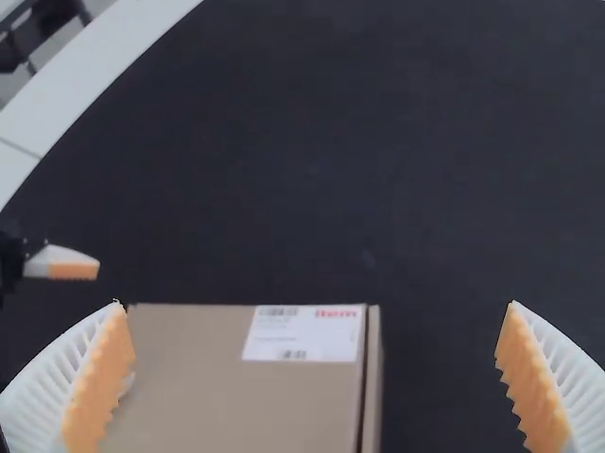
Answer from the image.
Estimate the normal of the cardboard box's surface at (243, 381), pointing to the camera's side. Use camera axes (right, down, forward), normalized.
[-0.21, -0.63, -0.75]

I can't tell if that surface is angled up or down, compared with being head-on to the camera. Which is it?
up

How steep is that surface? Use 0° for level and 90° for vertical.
4 degrees

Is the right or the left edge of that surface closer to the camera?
right

